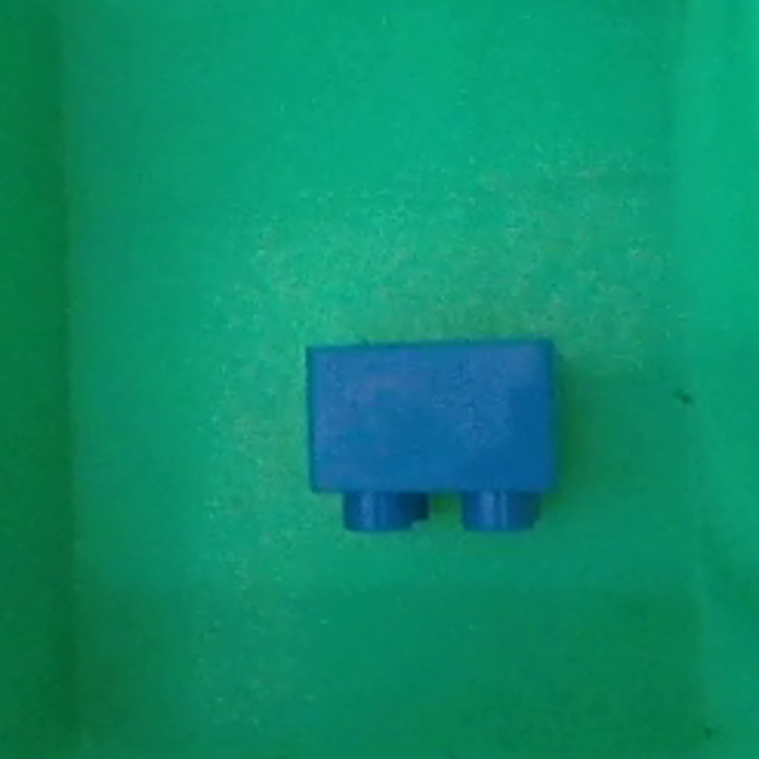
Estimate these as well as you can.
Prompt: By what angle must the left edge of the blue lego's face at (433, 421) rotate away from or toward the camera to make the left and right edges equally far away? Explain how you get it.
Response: Normal (right, down, forward): [-0.16, -0.05, -0.99]
Result: Turn it 7 degrees toward the camera

